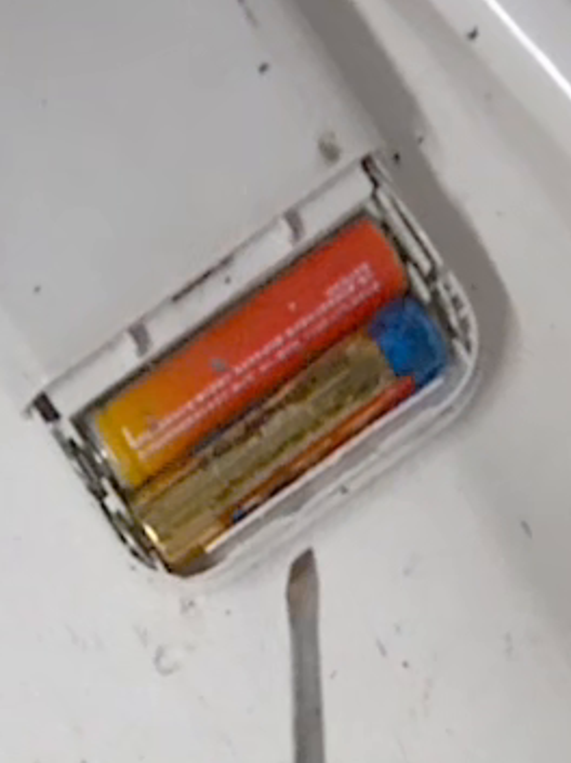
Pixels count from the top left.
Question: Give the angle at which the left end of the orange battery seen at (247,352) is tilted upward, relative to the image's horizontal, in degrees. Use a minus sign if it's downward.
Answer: -37

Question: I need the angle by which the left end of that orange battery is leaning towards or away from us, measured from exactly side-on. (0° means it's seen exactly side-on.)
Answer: Towards by 3°.

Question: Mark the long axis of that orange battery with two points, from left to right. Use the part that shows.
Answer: (105,459) and (392,244)

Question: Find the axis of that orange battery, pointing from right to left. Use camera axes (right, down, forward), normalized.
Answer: x=-0.82, y=0.57, z=-0.07

